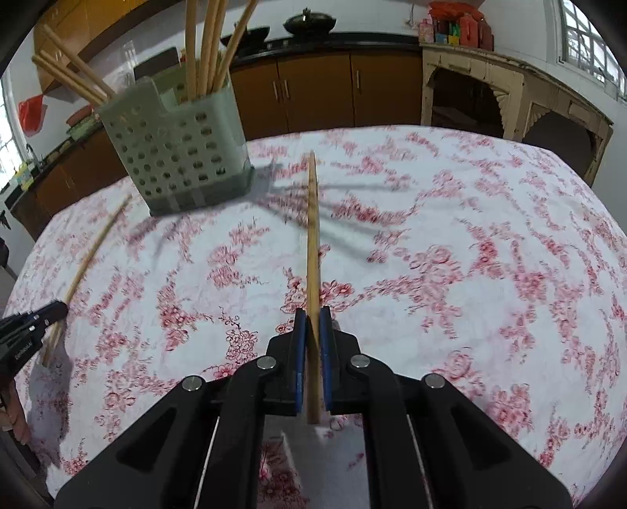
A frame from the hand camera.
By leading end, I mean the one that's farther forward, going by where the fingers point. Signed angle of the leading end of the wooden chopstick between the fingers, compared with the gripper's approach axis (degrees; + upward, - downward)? 31
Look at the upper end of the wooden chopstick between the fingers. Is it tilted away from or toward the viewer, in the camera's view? away
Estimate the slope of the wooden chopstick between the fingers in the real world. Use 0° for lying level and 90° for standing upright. 3 deg
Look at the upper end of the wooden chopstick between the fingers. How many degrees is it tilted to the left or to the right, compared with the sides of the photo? 0 deg
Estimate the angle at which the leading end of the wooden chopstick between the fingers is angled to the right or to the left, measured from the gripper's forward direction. 0 deg
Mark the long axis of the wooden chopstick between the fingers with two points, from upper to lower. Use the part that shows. column 312, row 151 and column 314, row 423
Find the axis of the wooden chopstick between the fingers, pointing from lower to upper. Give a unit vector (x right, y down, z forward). (0.00, -0.72, 0.70)
